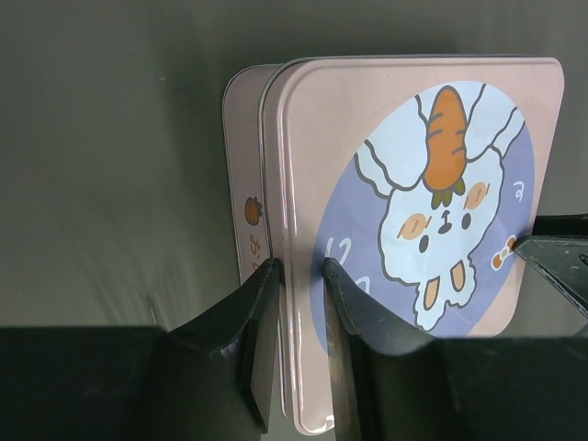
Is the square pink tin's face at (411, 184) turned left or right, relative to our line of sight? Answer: right
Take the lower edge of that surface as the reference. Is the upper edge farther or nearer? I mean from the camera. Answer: nearer
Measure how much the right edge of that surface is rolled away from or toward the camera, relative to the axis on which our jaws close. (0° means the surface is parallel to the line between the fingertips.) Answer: away from the camera by 30°
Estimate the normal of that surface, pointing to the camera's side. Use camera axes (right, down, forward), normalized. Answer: (0.47, 0.31, -0.83)
